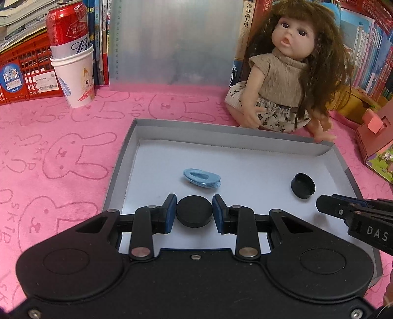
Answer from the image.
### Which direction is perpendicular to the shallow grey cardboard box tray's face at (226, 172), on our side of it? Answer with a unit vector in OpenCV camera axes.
[0.14, -0.62, -0.77]

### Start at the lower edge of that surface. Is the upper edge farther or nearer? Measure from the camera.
Farther.

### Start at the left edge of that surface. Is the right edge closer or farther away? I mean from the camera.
Farther away.

